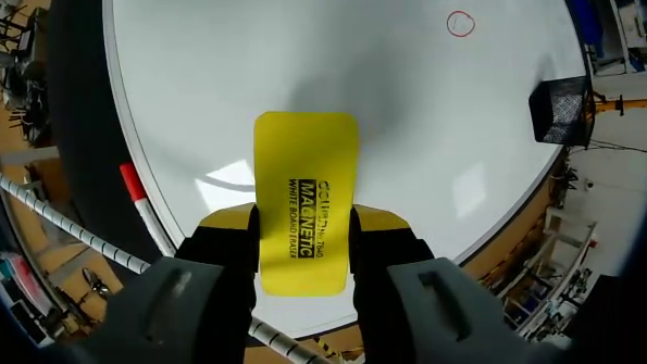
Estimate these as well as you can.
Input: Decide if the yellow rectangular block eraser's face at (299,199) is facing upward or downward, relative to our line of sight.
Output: down
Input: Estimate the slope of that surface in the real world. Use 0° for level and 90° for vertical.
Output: 4°
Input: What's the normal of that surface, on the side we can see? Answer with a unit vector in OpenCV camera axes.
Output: [0.08, 0.26, -0.96]
